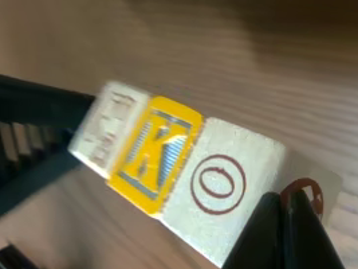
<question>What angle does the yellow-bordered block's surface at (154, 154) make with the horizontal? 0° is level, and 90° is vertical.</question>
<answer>35 degrees</answer>
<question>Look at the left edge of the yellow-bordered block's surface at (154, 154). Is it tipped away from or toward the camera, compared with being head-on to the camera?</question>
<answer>away</answer>
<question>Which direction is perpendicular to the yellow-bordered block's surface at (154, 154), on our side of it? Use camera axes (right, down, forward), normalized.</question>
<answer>[-0.69, -0.28, -0.67]</answer>
